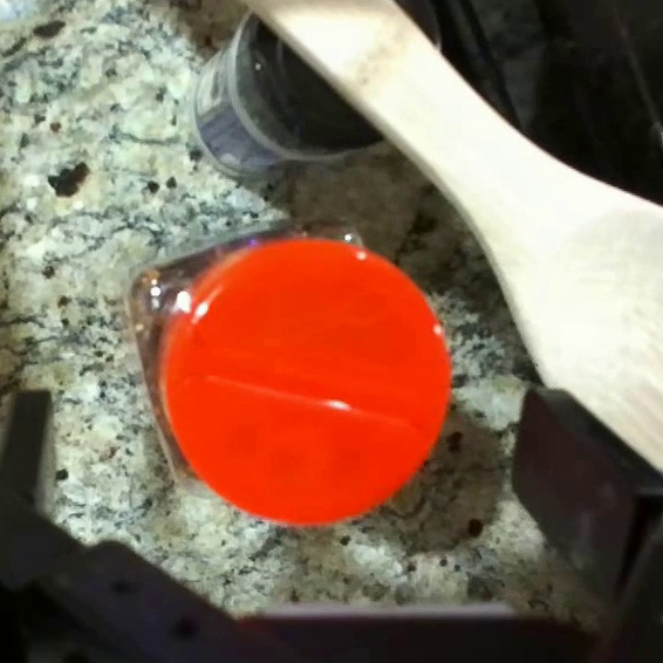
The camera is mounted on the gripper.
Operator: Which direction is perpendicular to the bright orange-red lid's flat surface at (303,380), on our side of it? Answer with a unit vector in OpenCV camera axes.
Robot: x=0.28, y=0.10, z=-0.96
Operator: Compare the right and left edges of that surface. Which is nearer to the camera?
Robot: Left.
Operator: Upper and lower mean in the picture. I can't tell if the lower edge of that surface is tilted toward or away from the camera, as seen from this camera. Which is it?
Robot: Away.
